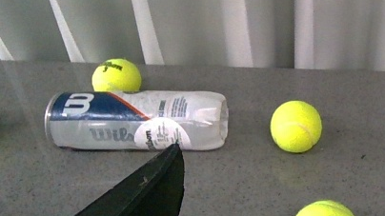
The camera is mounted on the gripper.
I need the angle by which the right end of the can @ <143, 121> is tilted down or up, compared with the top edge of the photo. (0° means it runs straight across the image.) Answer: up by 1 deg
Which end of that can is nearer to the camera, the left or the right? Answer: right
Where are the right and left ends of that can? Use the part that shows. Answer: <227, 119> and <44, 123>
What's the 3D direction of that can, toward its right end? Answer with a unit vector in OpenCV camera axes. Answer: [0.96, -0.01, -0.27]
